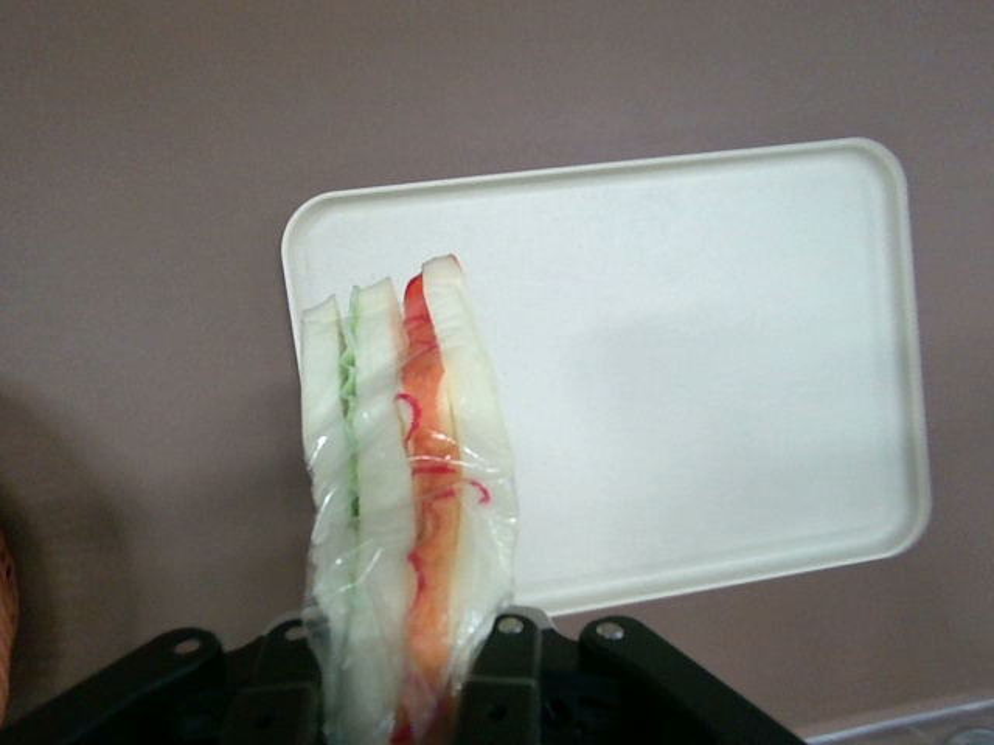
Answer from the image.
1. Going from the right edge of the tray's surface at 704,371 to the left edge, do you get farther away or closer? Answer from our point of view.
closer
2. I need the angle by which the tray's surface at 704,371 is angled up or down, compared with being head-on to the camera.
2 degrees down
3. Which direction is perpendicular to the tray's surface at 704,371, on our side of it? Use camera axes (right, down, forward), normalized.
x=0.09, y=0.04, z=-1.00
